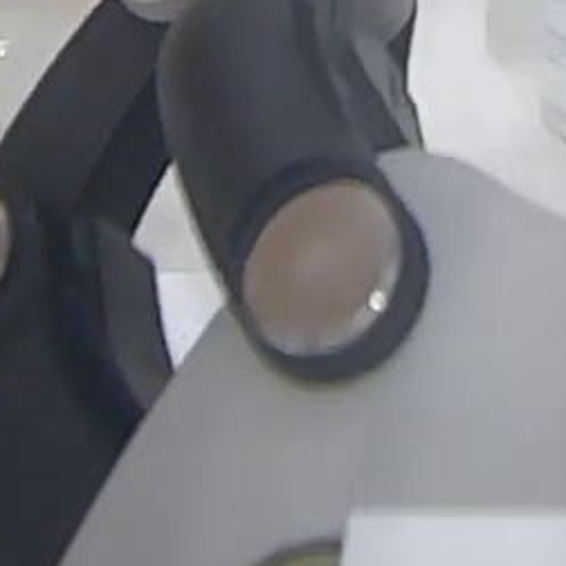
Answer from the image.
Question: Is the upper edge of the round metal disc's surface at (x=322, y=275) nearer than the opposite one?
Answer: No

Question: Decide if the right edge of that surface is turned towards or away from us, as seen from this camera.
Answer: Towards us

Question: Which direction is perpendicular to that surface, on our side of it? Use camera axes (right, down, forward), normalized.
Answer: (-0.33, -0.41, -0.85)

